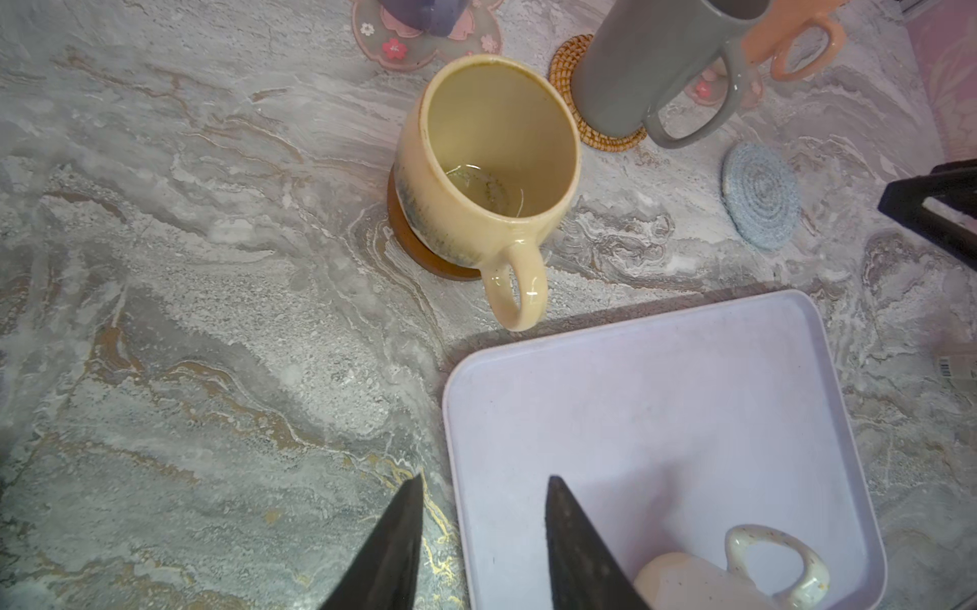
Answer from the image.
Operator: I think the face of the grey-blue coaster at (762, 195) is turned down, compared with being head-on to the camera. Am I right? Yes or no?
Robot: No.
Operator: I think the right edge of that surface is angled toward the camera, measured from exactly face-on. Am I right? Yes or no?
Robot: No.
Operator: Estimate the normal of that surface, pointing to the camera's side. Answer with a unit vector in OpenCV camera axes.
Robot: [0.29, -0.14, -0.95]
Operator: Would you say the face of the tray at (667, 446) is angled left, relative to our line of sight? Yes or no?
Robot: No.
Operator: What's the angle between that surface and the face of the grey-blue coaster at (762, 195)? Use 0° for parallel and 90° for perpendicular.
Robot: 0°.
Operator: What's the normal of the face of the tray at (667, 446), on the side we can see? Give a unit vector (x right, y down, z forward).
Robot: [0.29, -0.14, -0.95]
